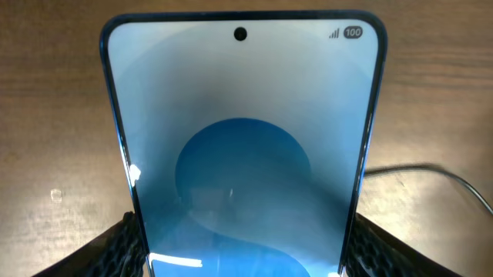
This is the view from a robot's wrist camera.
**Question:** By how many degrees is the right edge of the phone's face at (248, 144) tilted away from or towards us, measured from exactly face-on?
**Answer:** 0 degrees

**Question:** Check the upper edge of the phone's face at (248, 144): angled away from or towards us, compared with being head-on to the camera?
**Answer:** towards us

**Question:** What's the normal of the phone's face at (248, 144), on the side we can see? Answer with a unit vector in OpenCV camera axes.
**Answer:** (-0.01, 0.35, -0.94)

